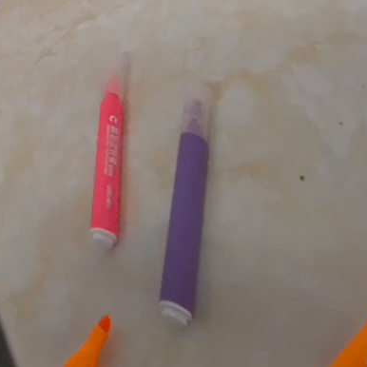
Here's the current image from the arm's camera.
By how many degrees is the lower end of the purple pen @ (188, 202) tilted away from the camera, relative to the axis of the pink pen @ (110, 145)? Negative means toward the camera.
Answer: 7
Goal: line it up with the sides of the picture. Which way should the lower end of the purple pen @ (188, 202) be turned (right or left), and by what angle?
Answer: Turn it 6 degrees right
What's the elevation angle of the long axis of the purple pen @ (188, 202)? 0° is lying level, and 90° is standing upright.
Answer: 0 degrees
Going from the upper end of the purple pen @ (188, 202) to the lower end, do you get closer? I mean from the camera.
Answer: Yes
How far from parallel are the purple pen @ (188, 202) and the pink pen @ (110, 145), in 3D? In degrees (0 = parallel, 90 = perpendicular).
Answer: 10 degrees
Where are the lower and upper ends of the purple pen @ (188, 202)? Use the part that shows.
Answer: (174, 323) and (200, 91)
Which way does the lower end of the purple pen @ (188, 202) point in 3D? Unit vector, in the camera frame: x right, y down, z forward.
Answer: [-0.17, 0.85, -0.50]
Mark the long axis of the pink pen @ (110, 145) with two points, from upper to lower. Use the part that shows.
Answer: (117, 51) and (102, 246)
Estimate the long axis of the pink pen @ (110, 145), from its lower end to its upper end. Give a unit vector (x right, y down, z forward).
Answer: [0.04, -0.80, 0.60]
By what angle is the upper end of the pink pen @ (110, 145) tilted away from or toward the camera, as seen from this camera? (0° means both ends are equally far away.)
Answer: 40 degrees away
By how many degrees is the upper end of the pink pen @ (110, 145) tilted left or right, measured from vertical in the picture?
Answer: 5 degrees right
